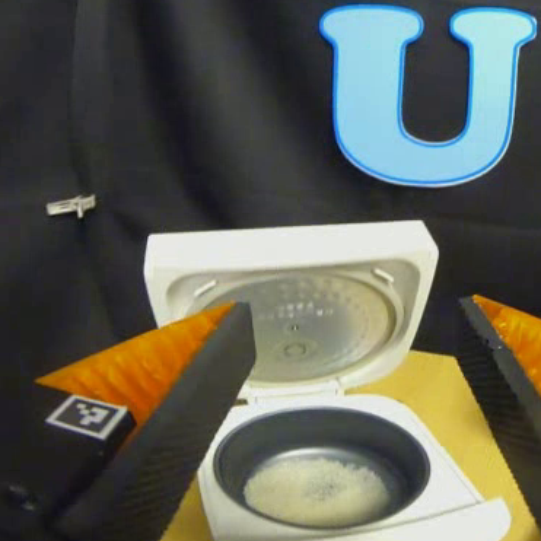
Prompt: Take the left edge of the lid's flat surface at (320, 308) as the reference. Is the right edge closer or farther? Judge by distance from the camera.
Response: farther

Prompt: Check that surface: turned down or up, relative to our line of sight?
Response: down

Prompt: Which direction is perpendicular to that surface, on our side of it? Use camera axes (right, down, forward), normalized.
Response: (0.11, 0.64, -0.76)

